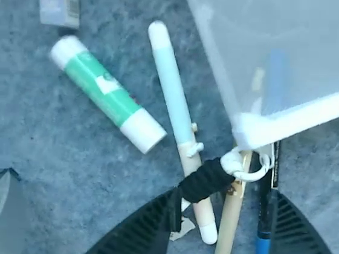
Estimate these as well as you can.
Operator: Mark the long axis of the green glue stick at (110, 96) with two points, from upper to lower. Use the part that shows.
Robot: (58, 40) and (155, 144)
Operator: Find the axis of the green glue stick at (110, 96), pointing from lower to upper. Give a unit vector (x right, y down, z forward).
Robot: x=-0.67, y=-0.72, z=0.15
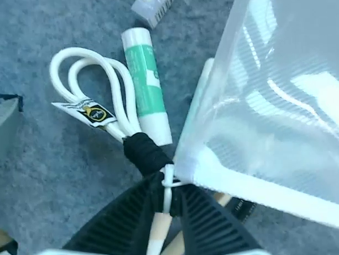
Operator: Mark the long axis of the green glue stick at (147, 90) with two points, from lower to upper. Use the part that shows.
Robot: (160, 146) and (134, 27)
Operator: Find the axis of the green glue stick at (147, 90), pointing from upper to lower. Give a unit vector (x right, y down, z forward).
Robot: x=0.22, y=0.96, z=-0.18
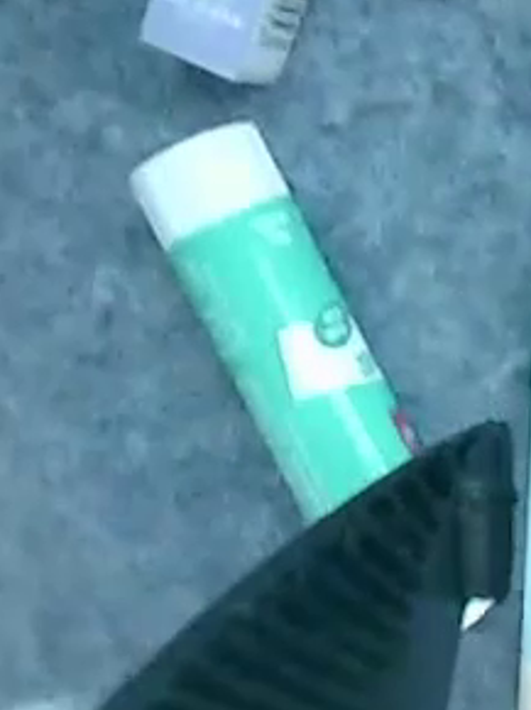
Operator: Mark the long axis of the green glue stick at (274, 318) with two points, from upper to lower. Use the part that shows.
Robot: (179, 142) and (365, 490)
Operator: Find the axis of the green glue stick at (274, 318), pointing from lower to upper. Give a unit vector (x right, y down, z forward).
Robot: x=-0.46, y=-0.88, z=0.04
